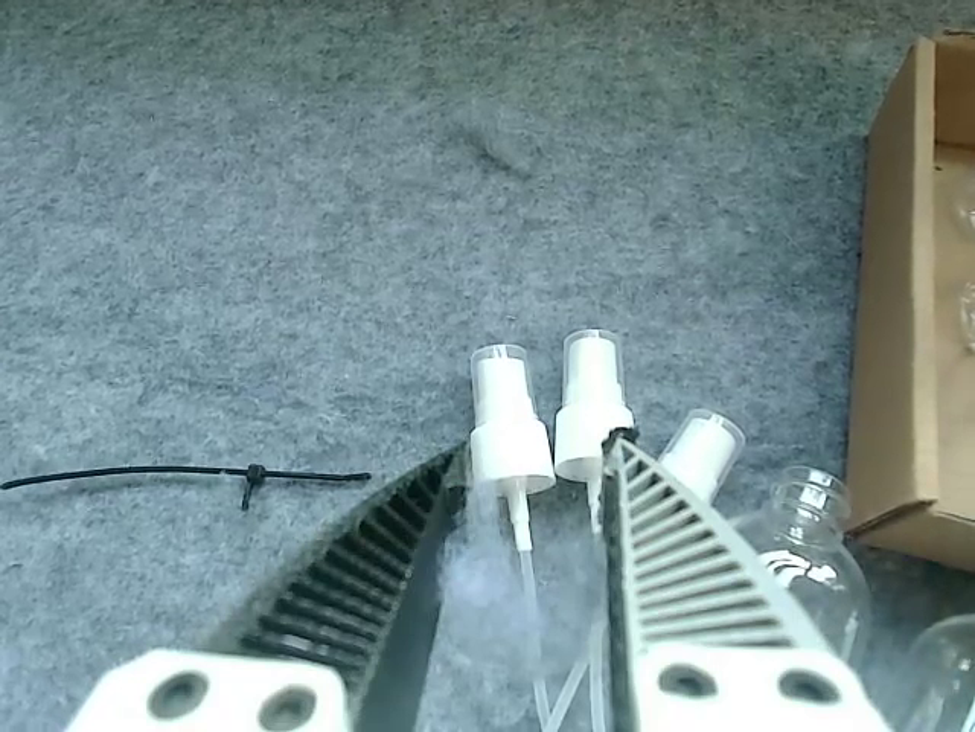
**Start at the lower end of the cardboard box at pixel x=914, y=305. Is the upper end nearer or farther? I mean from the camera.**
farther

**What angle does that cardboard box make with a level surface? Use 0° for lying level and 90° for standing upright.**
1 deg

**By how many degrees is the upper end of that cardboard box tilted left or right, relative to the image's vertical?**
right by 1 deg

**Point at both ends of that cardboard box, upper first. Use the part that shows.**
x=918, y=38 and x=907, y=560

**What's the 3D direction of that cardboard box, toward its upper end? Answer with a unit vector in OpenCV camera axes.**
(0.25, -0.89, 0.37)

